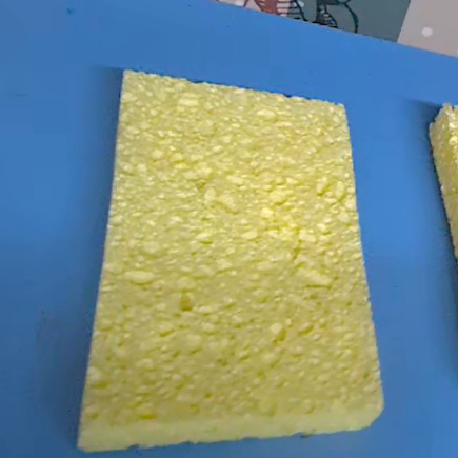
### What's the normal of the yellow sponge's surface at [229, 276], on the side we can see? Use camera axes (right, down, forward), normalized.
[0.17, -0.59, -0.79]

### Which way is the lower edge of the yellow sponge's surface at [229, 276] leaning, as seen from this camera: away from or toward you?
Toward me

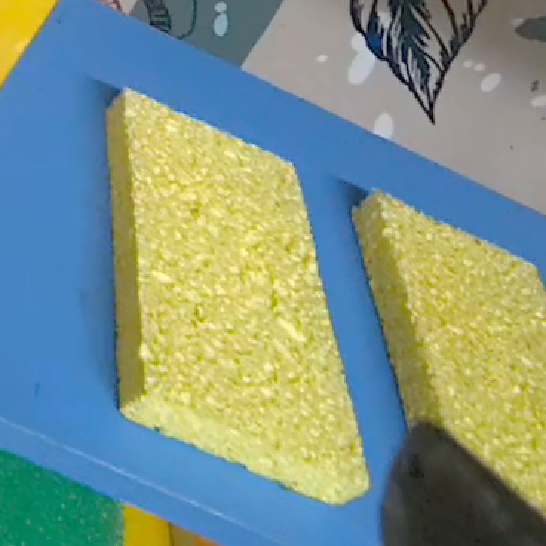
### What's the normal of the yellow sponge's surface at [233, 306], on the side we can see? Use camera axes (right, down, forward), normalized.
[0.59, -0.56, -0.59]

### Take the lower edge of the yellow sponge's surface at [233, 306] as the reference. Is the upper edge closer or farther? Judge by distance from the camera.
Farther

